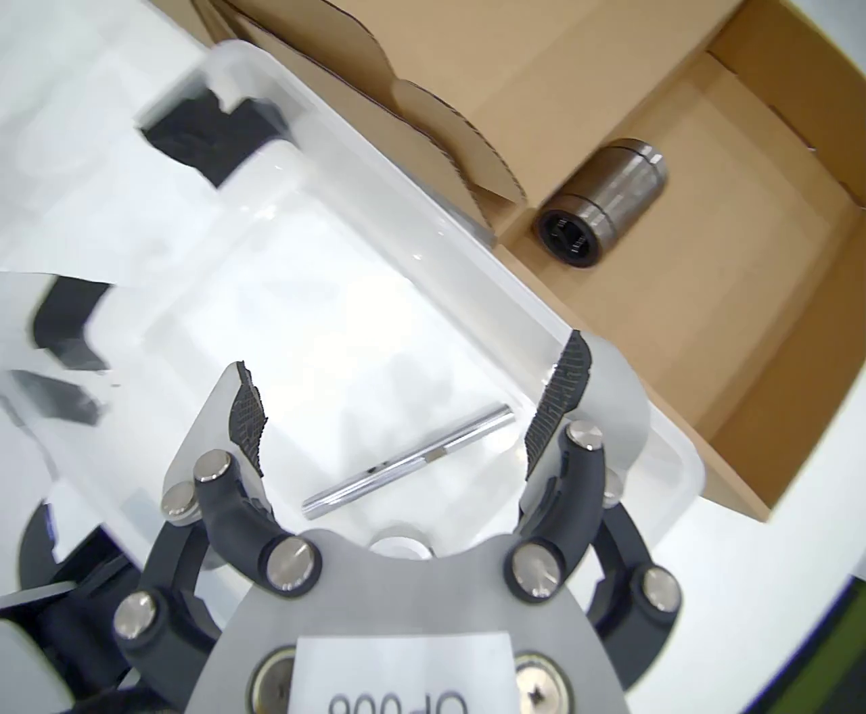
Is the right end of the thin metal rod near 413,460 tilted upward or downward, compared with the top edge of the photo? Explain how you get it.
Ends: right 512,411; left 302,512
Result: upward
